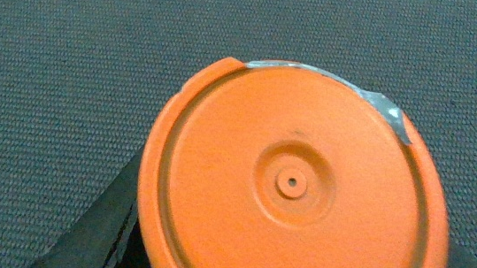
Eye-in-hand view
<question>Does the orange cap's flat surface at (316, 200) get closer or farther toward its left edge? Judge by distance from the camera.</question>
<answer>closer</answer>
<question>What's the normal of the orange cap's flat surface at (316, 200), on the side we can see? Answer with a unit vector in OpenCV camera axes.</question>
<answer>[0.09, -0.18, -0.98]</answer>
